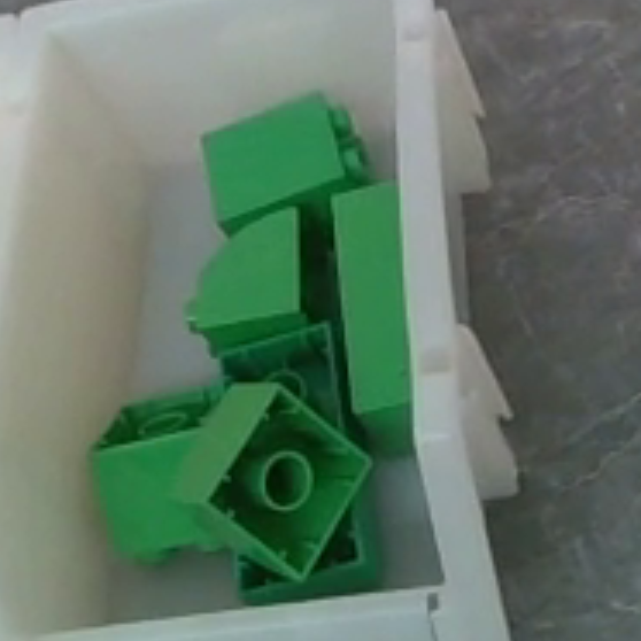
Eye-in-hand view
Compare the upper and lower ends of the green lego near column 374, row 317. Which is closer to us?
the lower end
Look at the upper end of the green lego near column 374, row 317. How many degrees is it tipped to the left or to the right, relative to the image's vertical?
to the left by 5°
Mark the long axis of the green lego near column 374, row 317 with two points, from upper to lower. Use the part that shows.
column 363, row 186 and column 384, row 456
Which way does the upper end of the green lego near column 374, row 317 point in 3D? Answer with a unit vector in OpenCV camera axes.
x=-0.06, y=-0.89, z=0.46
